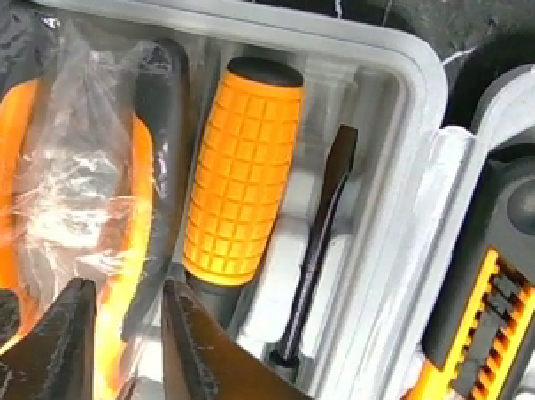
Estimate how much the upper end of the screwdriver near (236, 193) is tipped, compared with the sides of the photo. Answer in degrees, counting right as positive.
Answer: 12
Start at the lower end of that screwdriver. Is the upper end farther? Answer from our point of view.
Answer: Nope
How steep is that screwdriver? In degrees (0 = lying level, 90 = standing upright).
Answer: 1 degree
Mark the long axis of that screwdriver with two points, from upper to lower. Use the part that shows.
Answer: (265, 59) and (207, 325)
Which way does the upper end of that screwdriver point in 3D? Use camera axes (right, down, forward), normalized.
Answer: x=0.21, y=-0.93, z=-0.31
